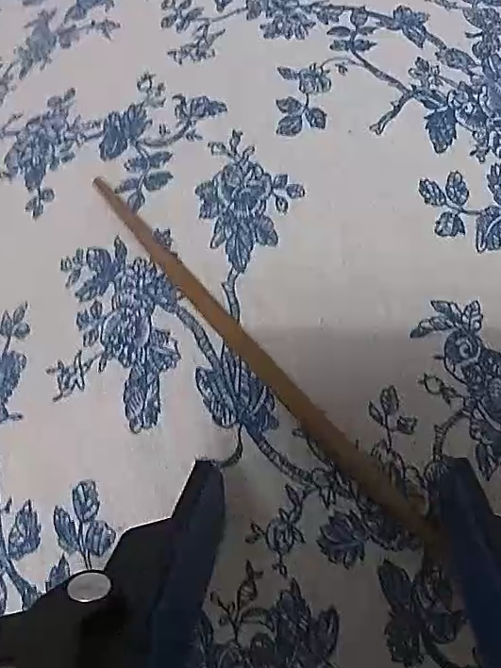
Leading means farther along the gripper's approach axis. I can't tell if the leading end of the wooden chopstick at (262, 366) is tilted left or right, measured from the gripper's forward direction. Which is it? Left
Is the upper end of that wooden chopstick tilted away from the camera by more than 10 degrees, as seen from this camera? Yes
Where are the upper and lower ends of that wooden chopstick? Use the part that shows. (94, 178) and (438, 546)
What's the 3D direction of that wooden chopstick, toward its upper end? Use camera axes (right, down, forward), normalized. [-0.62, -0.65, 0.43]
